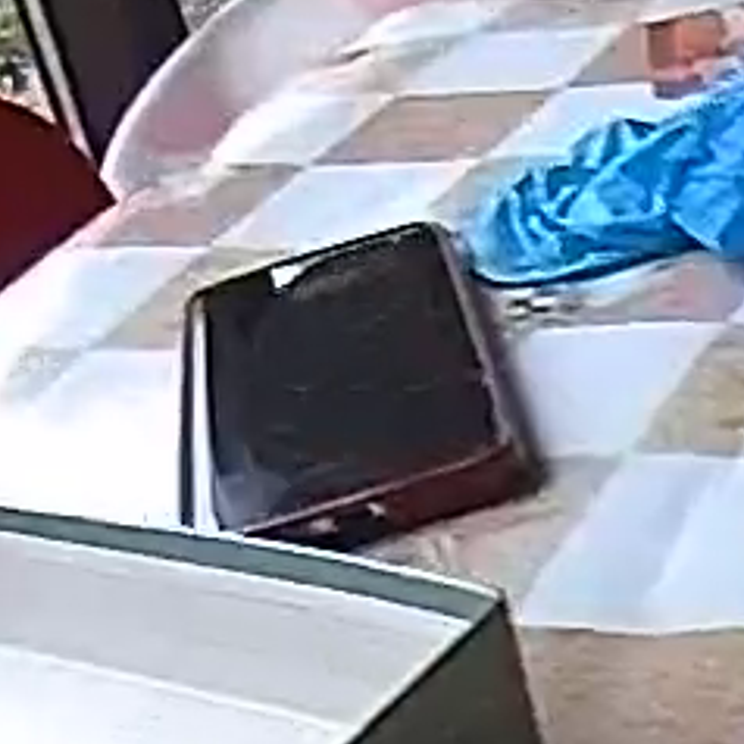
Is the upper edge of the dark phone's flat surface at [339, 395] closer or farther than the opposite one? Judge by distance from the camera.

farther

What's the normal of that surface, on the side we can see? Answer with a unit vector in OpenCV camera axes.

[-0.27, -0.88, -0.39]

